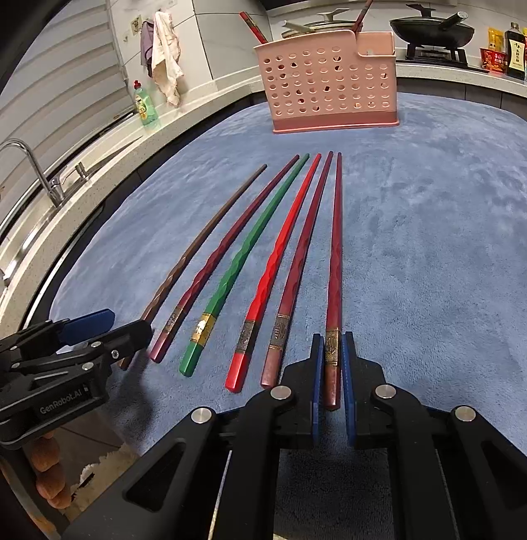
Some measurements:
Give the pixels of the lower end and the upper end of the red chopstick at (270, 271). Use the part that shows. (231, 391) and (319, 153)
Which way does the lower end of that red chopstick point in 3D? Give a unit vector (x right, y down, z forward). (-0.30, 0.76, -0.57)
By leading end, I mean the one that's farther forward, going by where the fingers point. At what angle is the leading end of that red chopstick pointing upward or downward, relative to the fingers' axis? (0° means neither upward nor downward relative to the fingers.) 38° upward.
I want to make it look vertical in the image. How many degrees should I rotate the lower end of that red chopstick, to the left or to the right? Turn it 20° to the right.
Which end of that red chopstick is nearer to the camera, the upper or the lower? The lower end.
